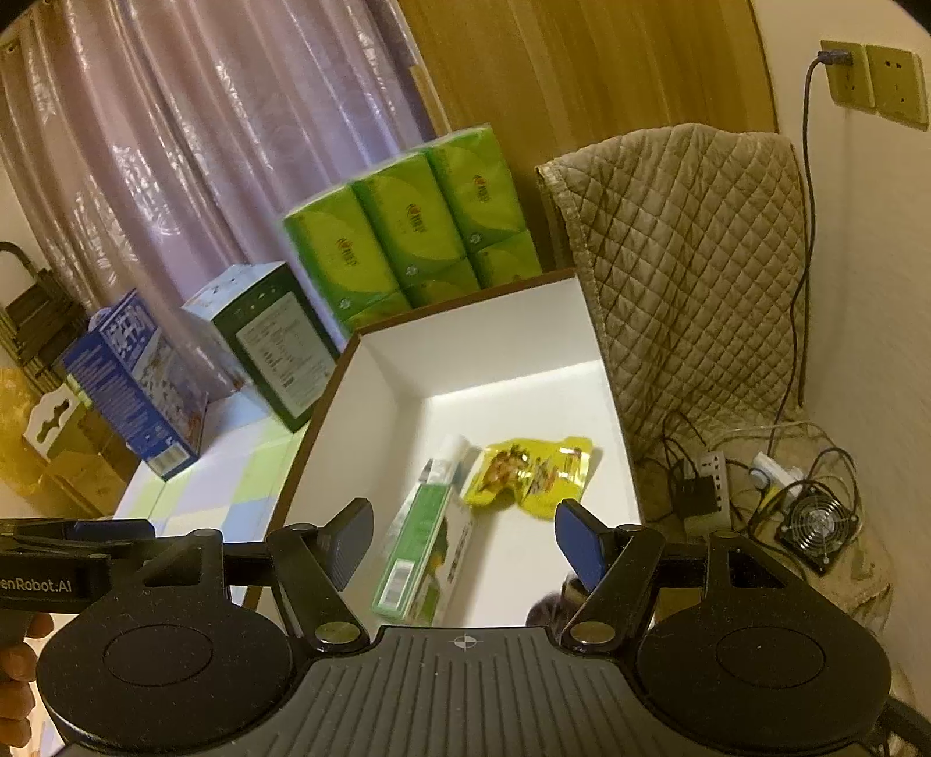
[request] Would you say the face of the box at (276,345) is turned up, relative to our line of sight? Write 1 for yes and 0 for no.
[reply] 0
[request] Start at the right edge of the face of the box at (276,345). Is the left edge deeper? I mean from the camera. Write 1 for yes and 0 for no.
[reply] 0
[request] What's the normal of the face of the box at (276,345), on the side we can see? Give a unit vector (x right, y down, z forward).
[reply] (0.69, 0.23, -0.68)
